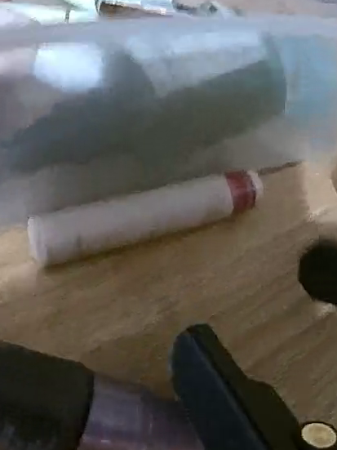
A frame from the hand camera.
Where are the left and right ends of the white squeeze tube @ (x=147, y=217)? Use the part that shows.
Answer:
(x=29, y=247) and (x=262, y=186)
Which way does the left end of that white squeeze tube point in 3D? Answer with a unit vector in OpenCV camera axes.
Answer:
[-0.84, 0.23, -0.49]
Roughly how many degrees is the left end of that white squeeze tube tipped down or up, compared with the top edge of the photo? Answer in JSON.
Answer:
{"direction": "down", "degrees": 15}
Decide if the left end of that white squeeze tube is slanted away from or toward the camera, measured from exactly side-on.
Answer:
toward
